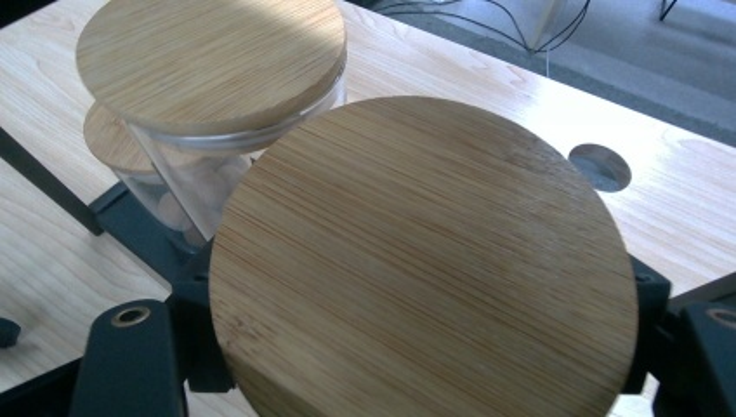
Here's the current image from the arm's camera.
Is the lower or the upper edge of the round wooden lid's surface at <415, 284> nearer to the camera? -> the lower edge
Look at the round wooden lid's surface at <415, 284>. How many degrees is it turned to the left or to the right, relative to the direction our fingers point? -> 5 degrees to the left
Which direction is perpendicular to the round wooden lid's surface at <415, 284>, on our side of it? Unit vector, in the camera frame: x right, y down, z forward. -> x=-0.05, y=-0.40, z=-0.91
